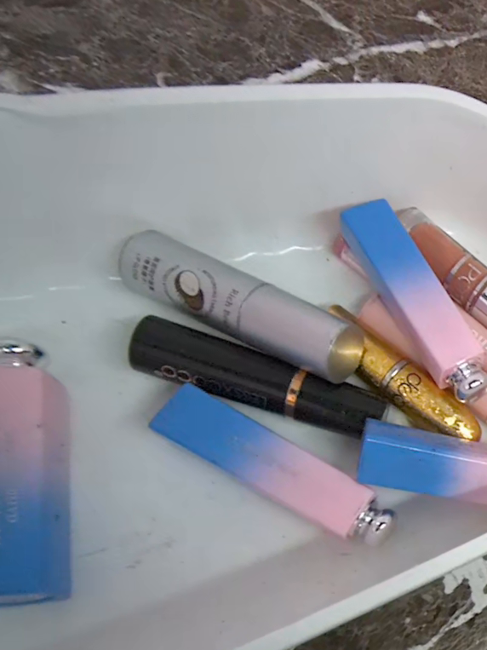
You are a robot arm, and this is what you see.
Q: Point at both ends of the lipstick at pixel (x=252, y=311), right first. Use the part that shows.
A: (x=358, y=362) and (x=121, y=249)
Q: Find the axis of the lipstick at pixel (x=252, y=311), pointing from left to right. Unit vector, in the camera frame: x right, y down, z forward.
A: x=0.78, y=0.36, z=-0.51
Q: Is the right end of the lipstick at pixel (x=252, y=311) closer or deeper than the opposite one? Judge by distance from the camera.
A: closer
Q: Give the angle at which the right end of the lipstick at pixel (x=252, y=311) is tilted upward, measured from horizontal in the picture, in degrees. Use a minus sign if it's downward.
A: -25
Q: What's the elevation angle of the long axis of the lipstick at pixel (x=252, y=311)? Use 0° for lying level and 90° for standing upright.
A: 10°
